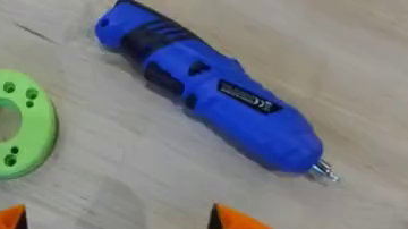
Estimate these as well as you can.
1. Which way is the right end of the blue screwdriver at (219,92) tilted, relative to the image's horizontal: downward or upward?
Down
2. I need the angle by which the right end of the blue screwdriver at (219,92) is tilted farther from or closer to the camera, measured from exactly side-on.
6° closer
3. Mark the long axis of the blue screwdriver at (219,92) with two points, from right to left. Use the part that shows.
(336,181) and (106,7)
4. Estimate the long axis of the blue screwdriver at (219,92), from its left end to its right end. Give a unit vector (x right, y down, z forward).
[0.78, 0.62, -0.09]
